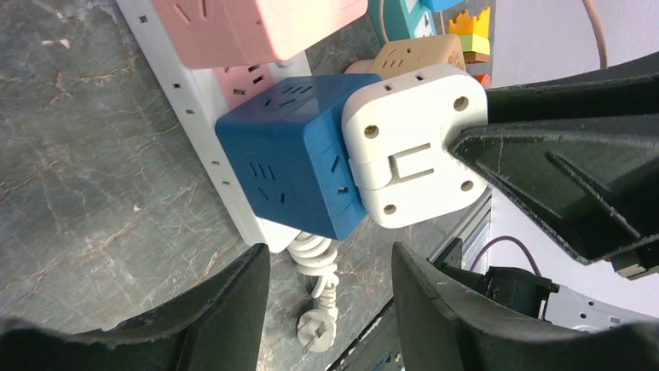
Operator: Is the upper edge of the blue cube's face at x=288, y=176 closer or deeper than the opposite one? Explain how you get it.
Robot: Normal (right, down, forward): (-0.59, 0.53, -0.60)
Result: closer
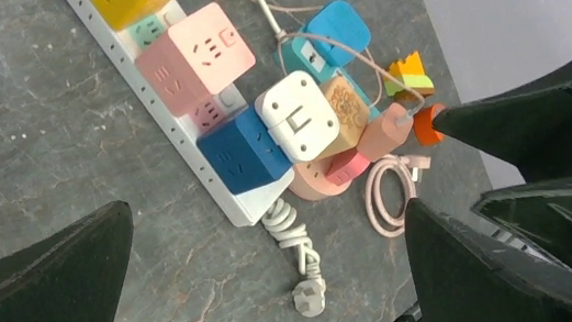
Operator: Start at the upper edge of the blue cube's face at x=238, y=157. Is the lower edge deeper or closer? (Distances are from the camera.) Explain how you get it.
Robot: Normal (right, down, forward): (-0.52, 0.52, -0.67)
Result: deeper
